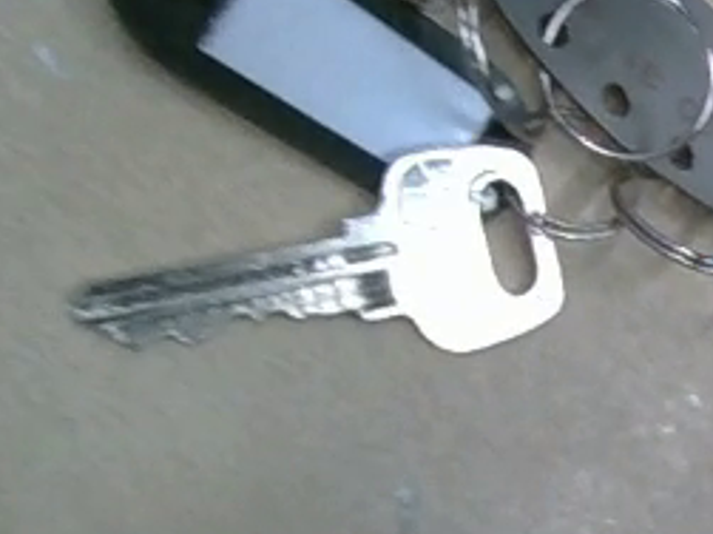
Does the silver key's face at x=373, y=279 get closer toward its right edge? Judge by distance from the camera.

no

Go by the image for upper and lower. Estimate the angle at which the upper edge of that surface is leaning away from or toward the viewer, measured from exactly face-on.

away by 2°

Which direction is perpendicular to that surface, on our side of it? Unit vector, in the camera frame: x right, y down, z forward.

[0.27, -0.04, -0.96]

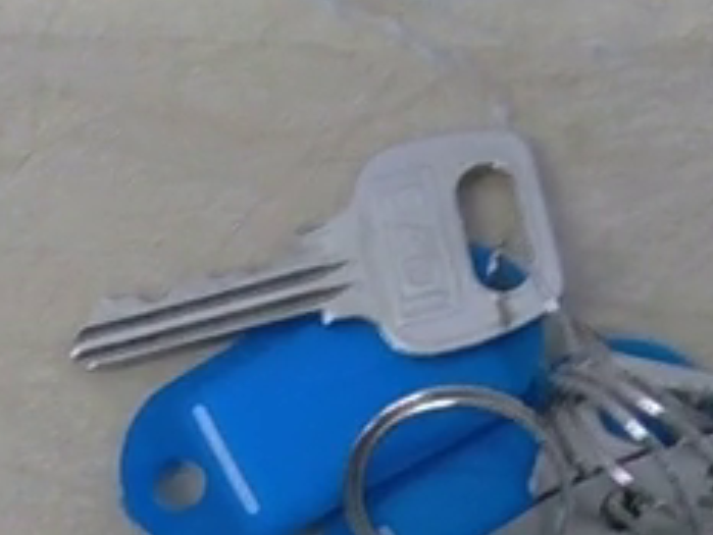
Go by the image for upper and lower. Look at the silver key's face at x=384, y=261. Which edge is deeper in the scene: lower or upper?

upper

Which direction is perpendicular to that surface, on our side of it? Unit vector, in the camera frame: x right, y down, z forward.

[-0.03, -0.32, -0.95]

